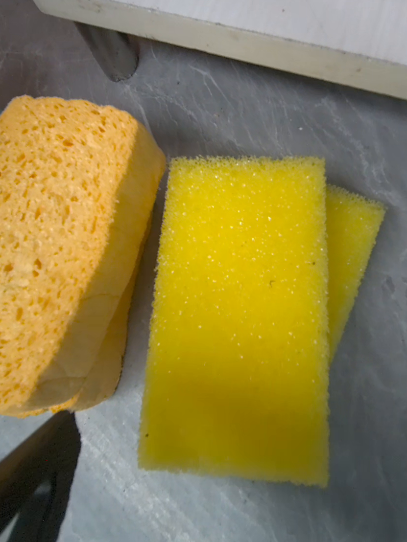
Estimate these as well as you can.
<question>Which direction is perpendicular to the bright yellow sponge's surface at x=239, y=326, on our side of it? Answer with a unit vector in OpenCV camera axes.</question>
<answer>[-0.20, -0.21, -0.96]</answer>
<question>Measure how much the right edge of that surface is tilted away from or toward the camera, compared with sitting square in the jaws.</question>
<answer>Toward by 5°</answer>
